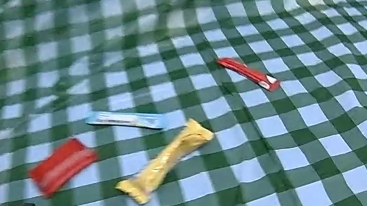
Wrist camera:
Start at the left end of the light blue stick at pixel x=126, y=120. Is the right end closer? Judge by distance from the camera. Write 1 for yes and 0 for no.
1
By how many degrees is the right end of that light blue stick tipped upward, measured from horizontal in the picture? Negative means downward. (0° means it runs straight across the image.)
-4
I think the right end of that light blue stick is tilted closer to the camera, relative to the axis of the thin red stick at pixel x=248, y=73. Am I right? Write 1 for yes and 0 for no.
0
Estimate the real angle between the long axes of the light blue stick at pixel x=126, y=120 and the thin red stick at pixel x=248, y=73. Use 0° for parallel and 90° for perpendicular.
36 deg
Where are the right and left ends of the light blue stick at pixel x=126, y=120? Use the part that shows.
x=165, y=122 and x=86, y=117
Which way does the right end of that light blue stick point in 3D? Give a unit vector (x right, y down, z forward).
x=0.98, y=0.05, z=-0.18
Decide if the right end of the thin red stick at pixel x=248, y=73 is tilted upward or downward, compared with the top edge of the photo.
down
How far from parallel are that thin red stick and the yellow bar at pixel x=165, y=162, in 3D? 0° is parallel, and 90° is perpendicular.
84 deg
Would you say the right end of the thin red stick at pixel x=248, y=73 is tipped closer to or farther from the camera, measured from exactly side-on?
closer
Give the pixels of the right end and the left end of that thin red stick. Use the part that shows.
x=279, y=88 and x=217, y=58
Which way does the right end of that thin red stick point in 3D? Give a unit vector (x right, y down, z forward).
x=0.69, y=0.43, z=-0.58
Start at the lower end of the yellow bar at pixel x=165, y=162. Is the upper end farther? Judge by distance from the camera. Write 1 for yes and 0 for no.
1
